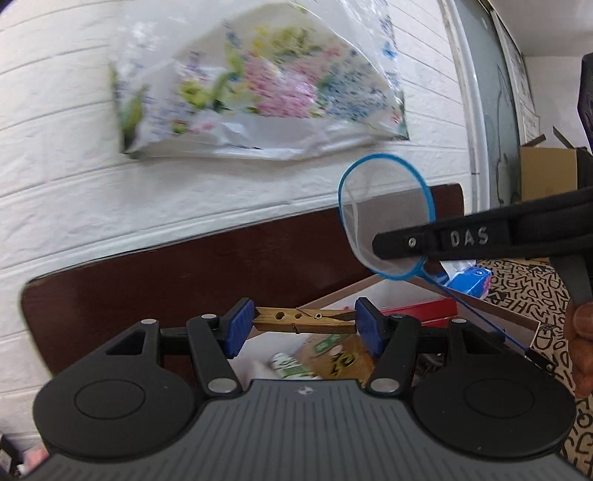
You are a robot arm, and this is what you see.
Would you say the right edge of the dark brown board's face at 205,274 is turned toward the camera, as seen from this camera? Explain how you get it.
Normal (right, down, forward): (0.54, 0.12, -0.84)
Result: No.
